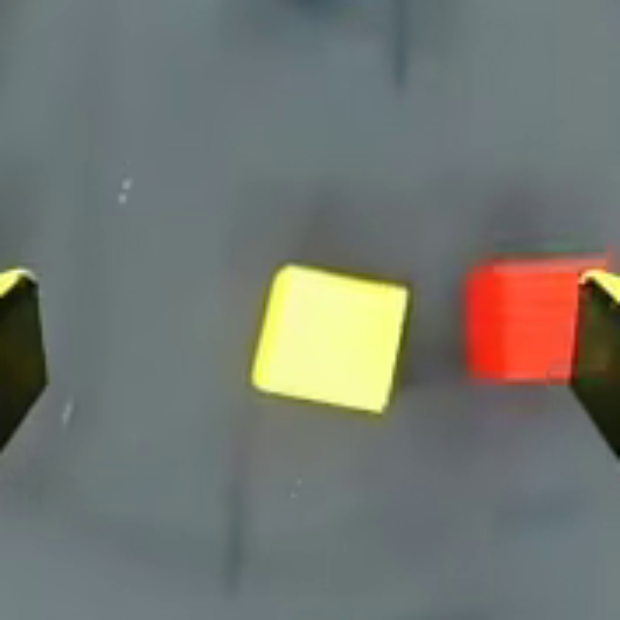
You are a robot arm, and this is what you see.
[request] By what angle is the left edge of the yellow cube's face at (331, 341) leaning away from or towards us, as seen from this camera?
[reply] 8 deg towards
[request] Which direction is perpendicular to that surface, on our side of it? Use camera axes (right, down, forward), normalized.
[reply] (0.11, -0.03, -0.99)
